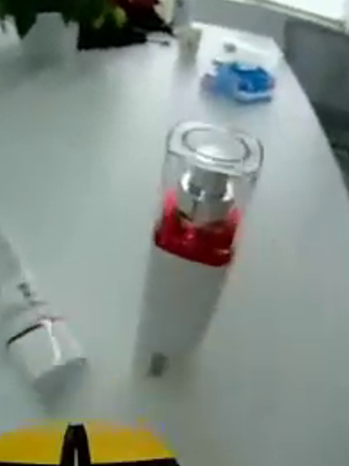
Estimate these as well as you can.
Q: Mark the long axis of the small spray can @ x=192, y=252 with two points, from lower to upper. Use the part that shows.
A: x=156, y=376 and x=217, y=126
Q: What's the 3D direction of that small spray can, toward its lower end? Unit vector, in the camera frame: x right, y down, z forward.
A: [-0.17, 0.83, 0.53]
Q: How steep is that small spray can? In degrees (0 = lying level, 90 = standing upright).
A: 83 degrees
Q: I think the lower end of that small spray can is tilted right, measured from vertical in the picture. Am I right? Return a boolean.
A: False
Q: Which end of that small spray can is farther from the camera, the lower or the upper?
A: The lower end
